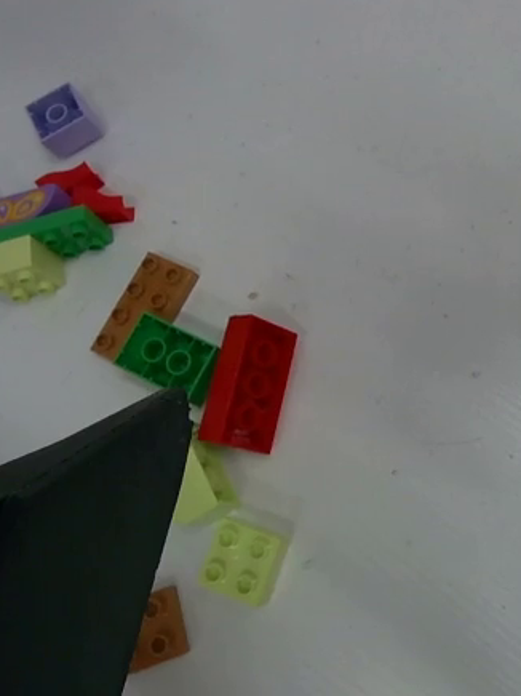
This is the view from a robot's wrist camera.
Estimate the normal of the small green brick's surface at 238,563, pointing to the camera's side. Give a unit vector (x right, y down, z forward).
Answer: x=-0.23, y=-0.27, z=-0.94
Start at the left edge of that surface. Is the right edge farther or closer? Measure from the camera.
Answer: closer
